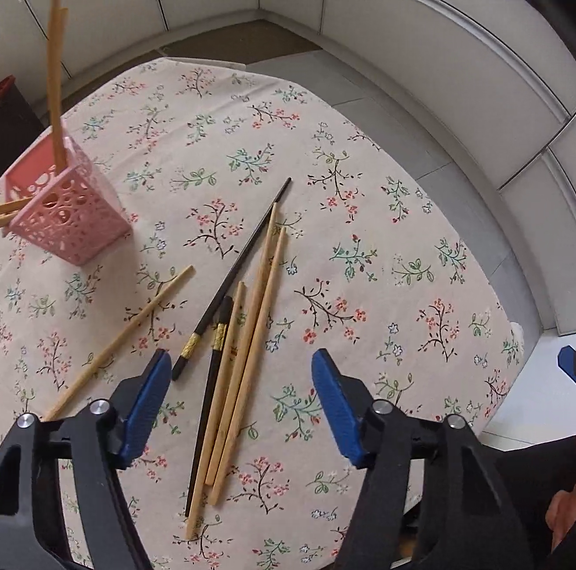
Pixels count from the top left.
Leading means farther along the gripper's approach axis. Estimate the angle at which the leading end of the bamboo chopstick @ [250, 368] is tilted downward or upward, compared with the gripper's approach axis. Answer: up by 62 degrees
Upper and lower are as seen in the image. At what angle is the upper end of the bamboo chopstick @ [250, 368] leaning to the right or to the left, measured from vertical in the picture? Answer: right by 14 degrees
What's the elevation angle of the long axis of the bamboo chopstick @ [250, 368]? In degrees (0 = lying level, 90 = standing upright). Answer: 0 degrees
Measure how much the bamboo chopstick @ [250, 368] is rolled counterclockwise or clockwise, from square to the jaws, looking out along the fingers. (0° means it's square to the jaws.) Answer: CW by 16 degrees
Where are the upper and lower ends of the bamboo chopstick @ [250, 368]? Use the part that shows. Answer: [284, 227] and [212, 504]
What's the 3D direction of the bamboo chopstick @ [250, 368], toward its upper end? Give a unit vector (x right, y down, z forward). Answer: x=0.21, y=-0.94, z=0.26
